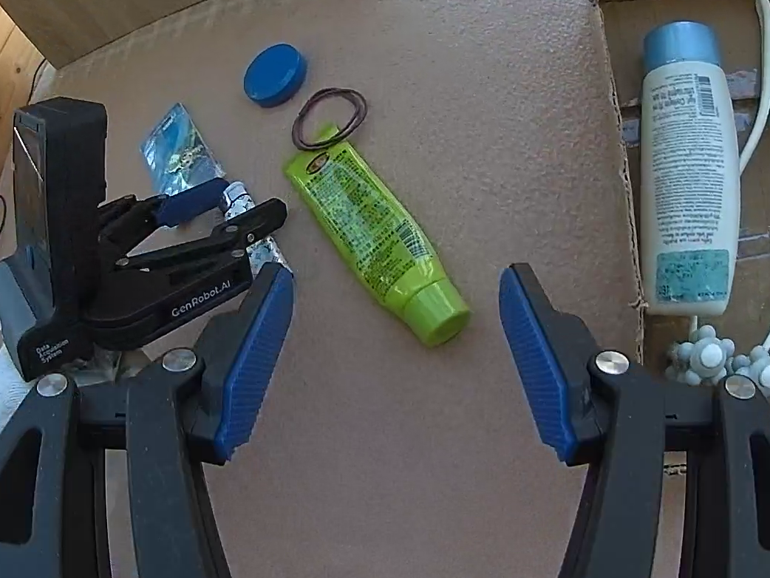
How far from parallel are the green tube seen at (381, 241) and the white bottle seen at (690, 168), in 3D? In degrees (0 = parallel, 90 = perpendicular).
52°
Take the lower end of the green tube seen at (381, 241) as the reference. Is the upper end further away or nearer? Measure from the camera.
further away
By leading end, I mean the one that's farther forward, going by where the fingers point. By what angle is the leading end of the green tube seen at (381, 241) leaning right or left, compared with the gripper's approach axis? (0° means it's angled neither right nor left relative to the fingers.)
32° left
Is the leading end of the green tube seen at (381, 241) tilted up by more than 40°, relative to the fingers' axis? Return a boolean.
false
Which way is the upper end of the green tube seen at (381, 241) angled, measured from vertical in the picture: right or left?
left
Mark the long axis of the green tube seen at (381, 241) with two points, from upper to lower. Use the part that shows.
(312, 143) and (452, 338)
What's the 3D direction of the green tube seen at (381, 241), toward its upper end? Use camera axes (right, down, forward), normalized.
(-0.48, -0.72, 0.50)
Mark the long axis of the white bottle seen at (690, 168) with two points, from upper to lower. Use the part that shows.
(677, 22) and (683, 315)
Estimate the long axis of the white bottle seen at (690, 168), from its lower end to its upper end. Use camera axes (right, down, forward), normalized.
(0.25, -0.96, 0.10)
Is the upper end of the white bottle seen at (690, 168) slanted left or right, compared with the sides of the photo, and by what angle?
1° left
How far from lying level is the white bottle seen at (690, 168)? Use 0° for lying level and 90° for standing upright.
1°
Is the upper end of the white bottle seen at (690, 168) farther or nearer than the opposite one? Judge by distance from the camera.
farther
